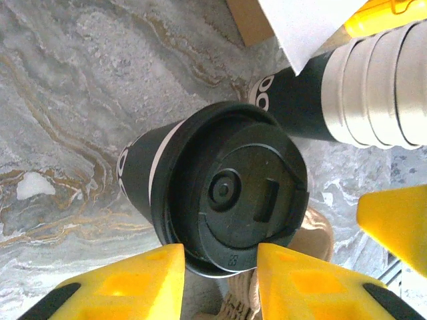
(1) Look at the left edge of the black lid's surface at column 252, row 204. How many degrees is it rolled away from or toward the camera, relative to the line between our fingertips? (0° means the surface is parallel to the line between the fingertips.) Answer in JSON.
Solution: {"direction": "toward", "degrees": 40}
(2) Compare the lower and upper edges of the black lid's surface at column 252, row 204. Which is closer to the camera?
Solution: the upper edge
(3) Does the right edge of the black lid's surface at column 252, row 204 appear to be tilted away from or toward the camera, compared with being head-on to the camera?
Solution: away
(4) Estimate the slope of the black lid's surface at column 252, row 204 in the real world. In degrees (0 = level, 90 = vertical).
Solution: 5°
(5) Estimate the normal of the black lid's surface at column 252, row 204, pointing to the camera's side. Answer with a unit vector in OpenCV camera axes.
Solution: x=0.62, y=0.15, z=-0.77
